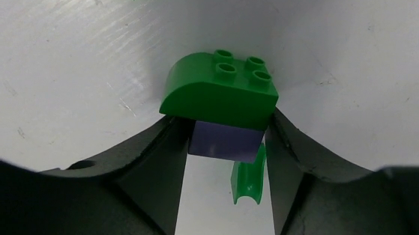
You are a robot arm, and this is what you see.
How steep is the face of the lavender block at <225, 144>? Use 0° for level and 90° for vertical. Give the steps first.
Normal (right, down, forward): (0.01, 0.61, -0.79)
Up: (0.04, 0.58, -0.81)
Result: 3 degrees
